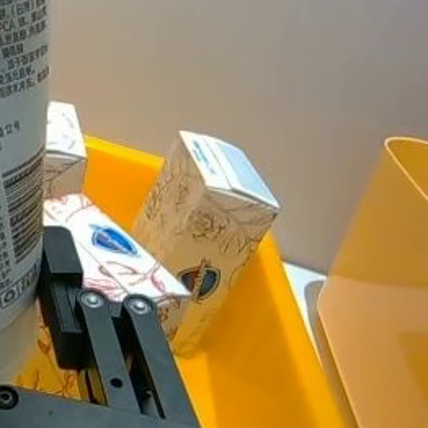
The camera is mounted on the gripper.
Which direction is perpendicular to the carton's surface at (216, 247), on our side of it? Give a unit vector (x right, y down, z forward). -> (0.18, 0.52, -0.84)
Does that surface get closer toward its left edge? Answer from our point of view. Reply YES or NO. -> YES
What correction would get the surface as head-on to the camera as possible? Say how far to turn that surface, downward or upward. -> turn it 34° upward
